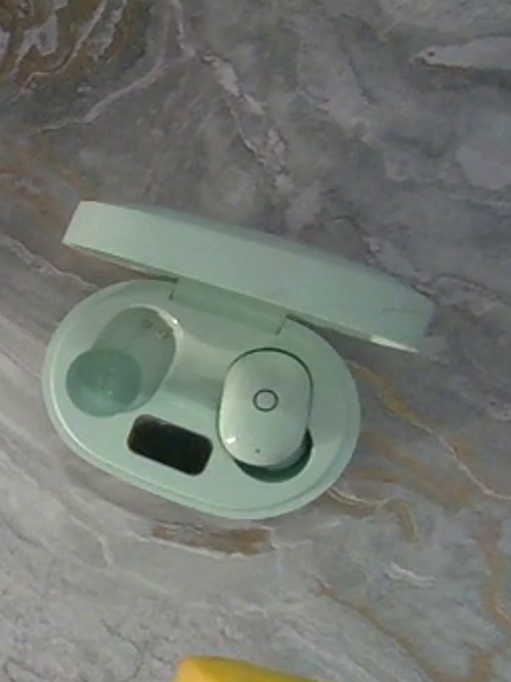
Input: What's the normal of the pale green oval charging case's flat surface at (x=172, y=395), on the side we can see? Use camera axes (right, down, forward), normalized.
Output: [0.00, -0.05, -1.00]
